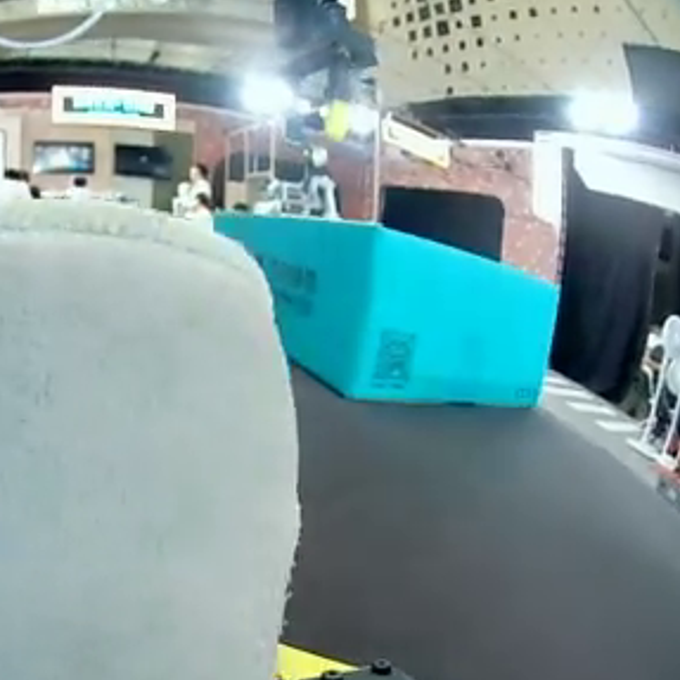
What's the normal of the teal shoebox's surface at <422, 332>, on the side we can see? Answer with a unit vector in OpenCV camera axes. x=0.55, y=0.27, z=-0.79
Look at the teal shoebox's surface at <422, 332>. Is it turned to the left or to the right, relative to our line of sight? right
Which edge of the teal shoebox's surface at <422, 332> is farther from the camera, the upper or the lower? the lower edge
